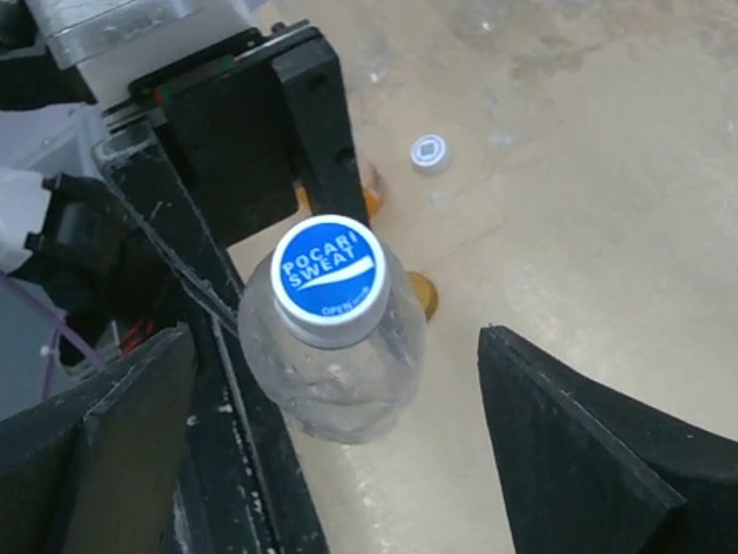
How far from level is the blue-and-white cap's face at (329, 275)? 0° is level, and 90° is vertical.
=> 24°
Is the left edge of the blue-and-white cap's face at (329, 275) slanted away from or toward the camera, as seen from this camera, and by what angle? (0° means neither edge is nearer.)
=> Away by 4°
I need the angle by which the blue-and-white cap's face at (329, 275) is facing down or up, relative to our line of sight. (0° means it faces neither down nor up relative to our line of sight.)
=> Up by 14°
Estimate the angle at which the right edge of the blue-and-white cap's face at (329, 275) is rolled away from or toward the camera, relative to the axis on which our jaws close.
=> Toward by 4°
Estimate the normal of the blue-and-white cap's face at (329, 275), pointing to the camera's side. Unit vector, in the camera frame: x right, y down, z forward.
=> x=-0.02, y=-0.24, z=-0.97
